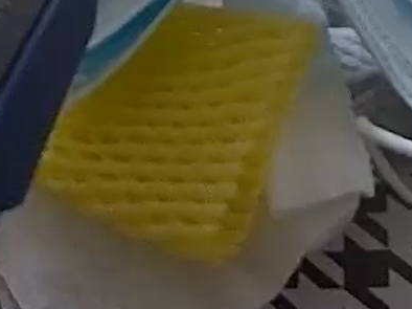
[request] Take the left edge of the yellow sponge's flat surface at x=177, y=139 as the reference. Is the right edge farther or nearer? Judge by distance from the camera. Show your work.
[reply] Normal (right, down, forward): [-0.53, -0.28, -0.80]
Result: nearer
